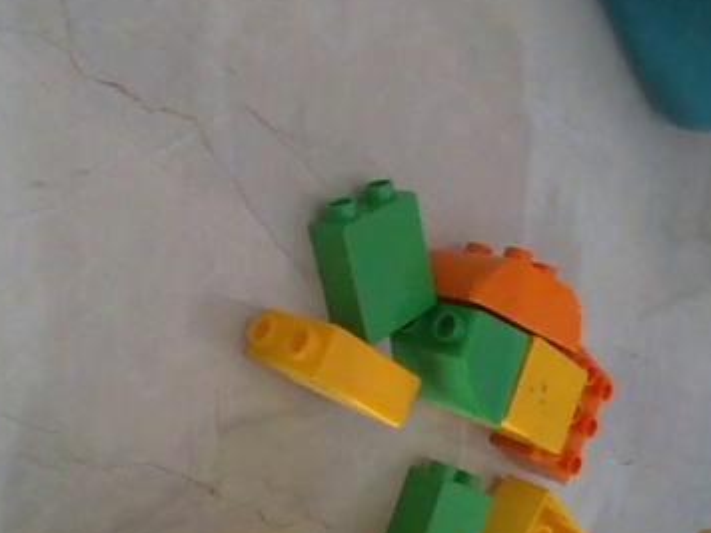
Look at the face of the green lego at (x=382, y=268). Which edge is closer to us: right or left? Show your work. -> Normal (right, down, forward): x=0.67, y=0.11, z=-0.73
Result: Left.
